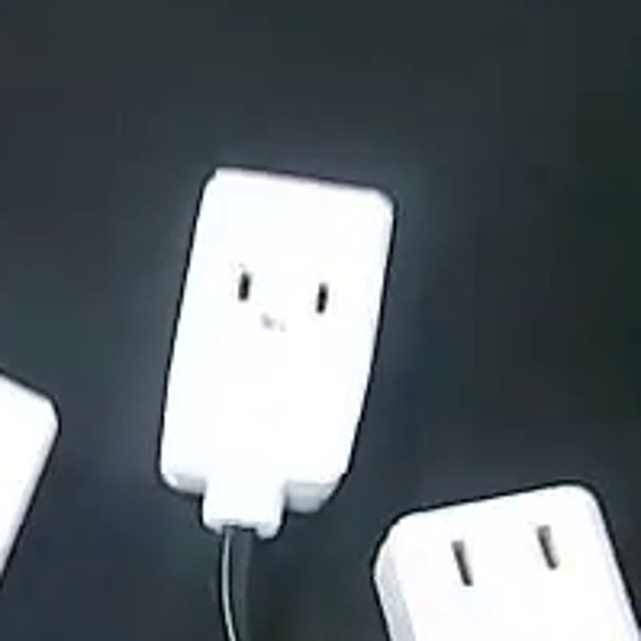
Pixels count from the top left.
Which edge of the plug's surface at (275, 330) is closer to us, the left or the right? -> the left edge
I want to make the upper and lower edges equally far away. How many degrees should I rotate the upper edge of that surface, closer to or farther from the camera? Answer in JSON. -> {"turn": "closer", "degrees": 17}
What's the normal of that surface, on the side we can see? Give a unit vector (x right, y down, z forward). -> x=0.18, y=-0.29, z=-0.94
